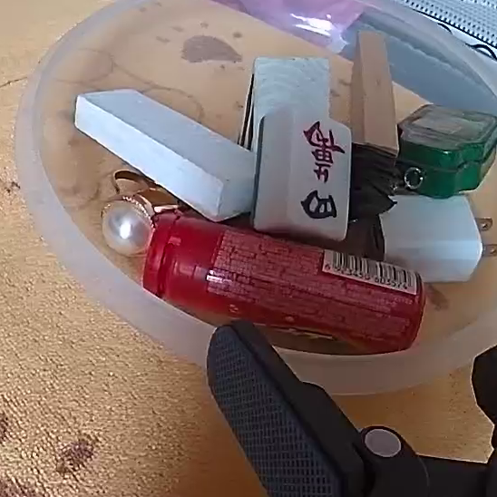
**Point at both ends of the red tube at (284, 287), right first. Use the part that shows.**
(421, 323) and (144, 249)

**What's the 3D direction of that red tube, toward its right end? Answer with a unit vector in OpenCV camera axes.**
x=0.97, y=0.26, z=-0.03

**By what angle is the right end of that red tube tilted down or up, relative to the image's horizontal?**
15 degrees down

